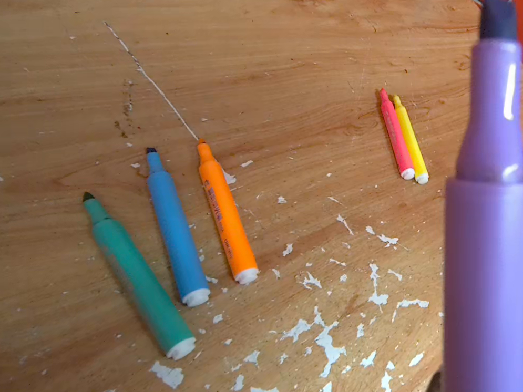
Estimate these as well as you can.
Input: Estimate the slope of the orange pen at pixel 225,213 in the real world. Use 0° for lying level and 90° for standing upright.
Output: 0°.
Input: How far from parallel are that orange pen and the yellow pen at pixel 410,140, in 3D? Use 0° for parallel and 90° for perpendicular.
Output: 11°.
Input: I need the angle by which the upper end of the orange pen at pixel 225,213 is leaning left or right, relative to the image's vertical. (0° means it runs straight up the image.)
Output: 19° left.
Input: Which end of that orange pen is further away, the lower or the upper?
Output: Upper.
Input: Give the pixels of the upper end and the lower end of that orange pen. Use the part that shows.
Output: 199,139 and 249,283
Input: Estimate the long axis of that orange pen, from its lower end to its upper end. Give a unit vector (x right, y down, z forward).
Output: (-0.30, -0.83, 0.47)
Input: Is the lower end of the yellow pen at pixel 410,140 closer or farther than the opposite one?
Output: Closer.
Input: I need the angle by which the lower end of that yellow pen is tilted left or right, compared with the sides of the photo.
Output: 19° right.
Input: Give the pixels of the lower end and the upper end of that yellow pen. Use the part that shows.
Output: 425,183 and 395,95
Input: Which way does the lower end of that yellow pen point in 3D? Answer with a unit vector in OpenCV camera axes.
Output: (0.11, 0.85, -0.51)
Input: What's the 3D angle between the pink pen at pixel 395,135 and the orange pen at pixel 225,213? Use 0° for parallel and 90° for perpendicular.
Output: 12°.
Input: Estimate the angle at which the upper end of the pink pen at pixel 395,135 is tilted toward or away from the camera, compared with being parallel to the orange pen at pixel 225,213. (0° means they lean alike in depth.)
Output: 7° away.
